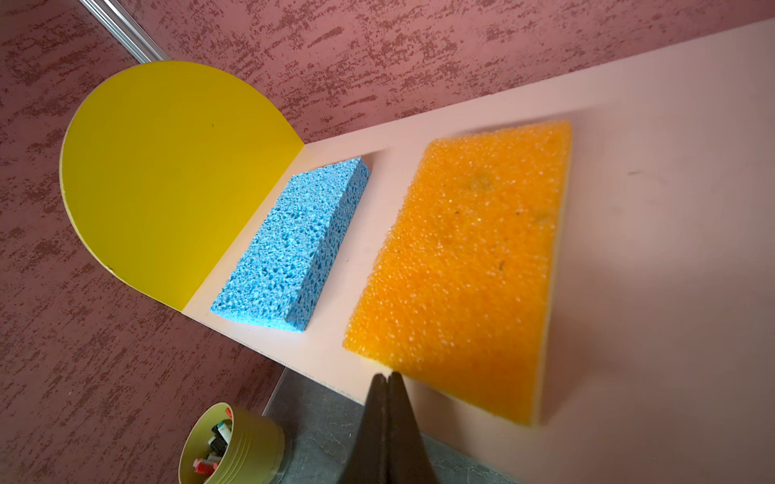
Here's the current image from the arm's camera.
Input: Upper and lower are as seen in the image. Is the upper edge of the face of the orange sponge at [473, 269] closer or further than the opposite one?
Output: Further
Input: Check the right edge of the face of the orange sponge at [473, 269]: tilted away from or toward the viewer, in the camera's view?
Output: Toward the viewer
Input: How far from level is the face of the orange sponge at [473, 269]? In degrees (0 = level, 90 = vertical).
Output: 3 degrees
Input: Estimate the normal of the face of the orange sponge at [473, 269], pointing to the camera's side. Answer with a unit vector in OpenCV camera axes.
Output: [-0.41, -0.58, -0.70]
